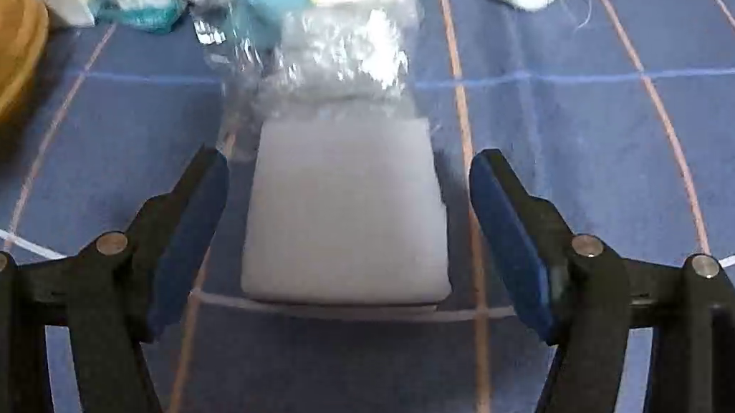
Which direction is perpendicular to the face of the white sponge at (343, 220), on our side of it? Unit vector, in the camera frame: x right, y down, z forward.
(-0.08, -0.38, -0.92)
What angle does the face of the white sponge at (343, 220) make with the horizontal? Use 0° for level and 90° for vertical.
3 deg
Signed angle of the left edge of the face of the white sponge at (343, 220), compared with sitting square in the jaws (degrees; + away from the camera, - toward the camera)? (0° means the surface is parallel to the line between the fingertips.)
7
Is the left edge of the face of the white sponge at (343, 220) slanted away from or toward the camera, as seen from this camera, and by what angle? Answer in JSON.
{"direction": "away", "degrees": 8}
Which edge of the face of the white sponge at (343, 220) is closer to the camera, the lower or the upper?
lower
